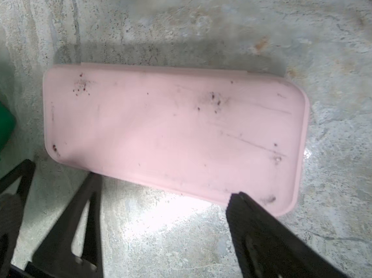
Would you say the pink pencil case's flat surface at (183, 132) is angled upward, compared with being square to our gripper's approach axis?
Yes
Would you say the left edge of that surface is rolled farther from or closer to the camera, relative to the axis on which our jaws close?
Farther from the camera
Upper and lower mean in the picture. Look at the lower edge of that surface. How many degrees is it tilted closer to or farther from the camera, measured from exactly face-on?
20° farther from the camera
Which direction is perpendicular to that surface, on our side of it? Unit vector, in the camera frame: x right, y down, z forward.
(-0.11, 0.35, -0.93)
